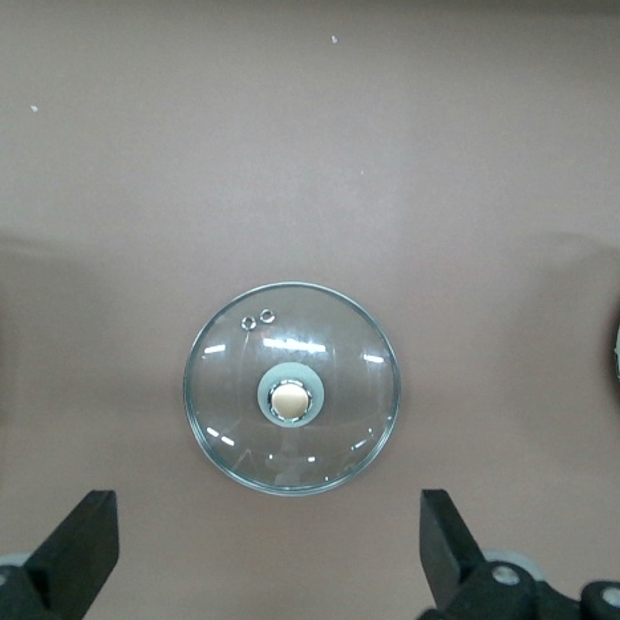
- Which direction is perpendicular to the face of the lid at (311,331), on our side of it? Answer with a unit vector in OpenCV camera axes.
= x=0.03, y=0.05, z=-1.00
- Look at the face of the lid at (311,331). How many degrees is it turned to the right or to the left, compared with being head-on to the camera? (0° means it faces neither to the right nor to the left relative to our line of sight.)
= 2° to the right
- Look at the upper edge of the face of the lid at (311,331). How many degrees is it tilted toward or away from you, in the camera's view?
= 5° toward me
